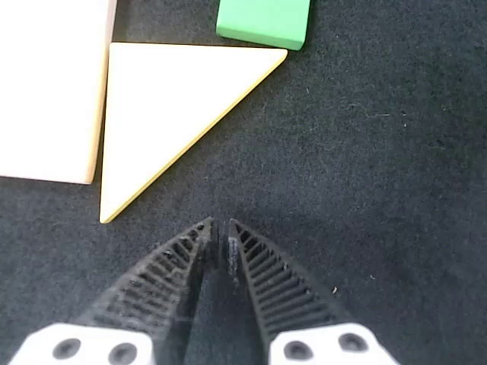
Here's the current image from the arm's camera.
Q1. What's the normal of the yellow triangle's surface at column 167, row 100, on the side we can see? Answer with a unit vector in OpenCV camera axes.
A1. (0.05, -0.05, -1.00)

